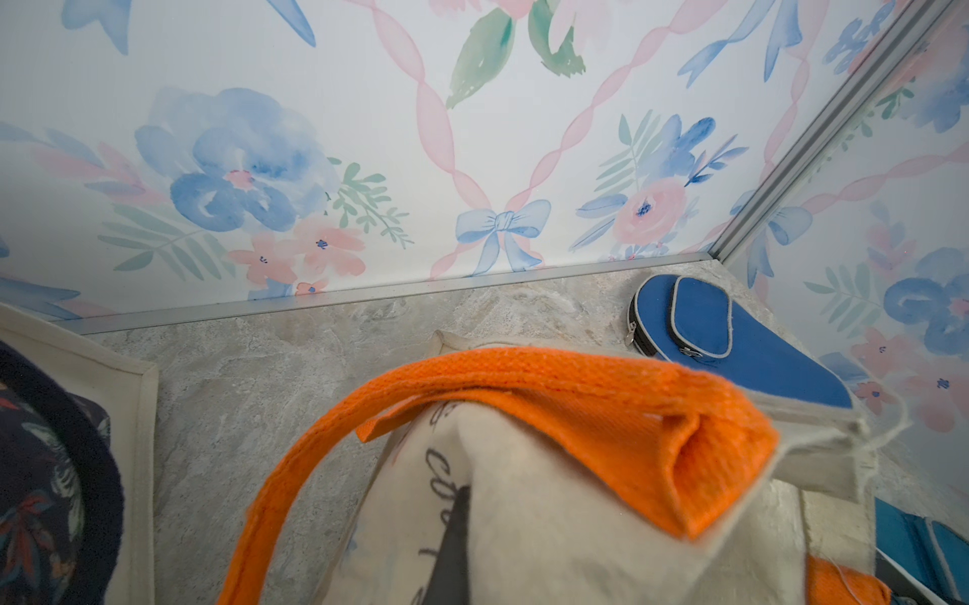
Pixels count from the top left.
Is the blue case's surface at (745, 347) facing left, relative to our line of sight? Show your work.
Normal (right, down, forward): x=0.21, y=-0.61, z=-0.76
Result: nope
